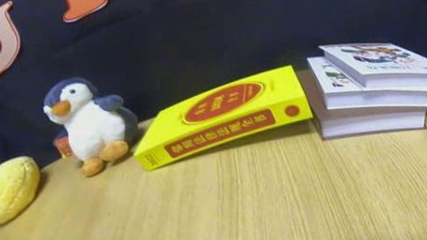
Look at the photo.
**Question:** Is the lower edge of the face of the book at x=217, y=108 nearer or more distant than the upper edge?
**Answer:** Nearer

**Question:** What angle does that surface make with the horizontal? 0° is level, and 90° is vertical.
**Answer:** 7°

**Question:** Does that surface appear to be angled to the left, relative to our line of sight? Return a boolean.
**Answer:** True

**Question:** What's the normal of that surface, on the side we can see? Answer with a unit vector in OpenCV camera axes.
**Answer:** (-0.46, -0.81, -0.37)

